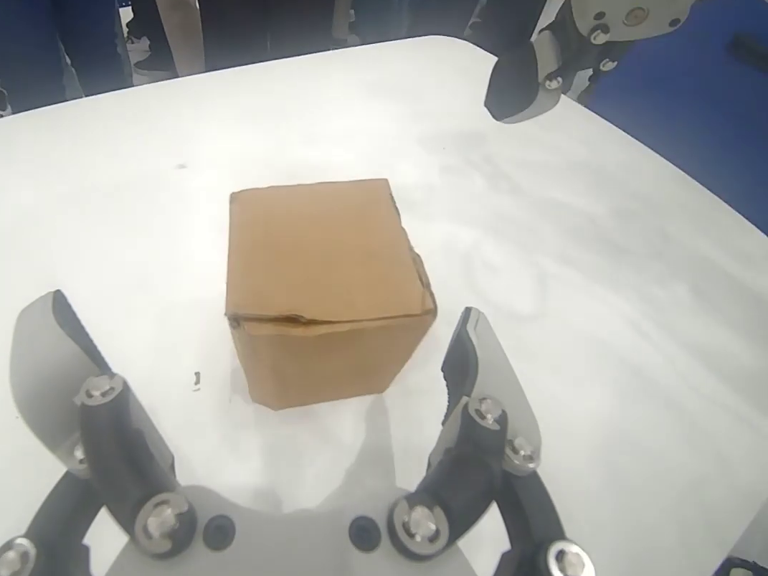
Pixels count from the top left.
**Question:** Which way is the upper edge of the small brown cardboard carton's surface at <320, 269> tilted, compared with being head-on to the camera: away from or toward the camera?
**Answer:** Away

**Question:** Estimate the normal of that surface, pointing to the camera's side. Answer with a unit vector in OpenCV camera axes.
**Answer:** (0.22, -0.57, -0.79)

